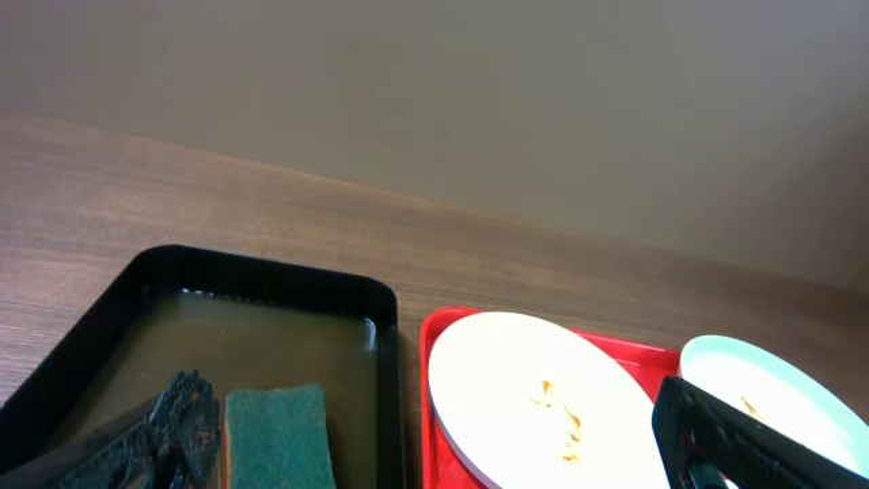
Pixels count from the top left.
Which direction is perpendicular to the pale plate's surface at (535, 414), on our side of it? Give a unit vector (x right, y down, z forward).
x=0.26, y=-0.83, z=-0.50
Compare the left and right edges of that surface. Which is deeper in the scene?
the right edge
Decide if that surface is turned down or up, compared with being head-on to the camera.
up
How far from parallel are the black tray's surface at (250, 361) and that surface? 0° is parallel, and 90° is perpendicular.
1°
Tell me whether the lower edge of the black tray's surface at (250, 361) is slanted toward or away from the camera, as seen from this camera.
toward the camera
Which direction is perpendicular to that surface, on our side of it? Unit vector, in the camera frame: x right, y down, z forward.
x=0.27, y=-0.84, z=-0.48
